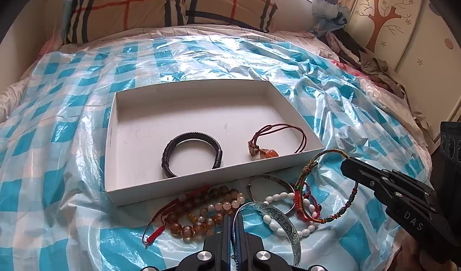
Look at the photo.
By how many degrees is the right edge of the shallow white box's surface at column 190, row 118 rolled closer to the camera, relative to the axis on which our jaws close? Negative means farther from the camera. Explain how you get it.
Normal (right, down, forward): (0.21, -0.69, -0.69)
Line between the fingertips: (1.00, 0.01, 0.02)
Result: -11
